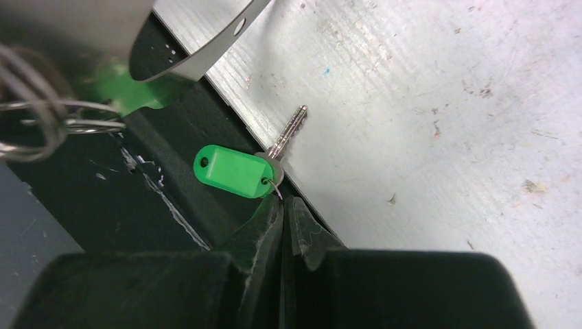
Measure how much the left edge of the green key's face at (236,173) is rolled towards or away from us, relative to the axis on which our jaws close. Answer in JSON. {"direction": "away", "degrees": 6}
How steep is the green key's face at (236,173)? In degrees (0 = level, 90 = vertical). 9°
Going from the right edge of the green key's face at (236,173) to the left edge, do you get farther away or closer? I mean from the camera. farther away
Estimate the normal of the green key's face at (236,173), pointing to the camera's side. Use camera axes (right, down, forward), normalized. (-0.09, 0.04, -0.99)
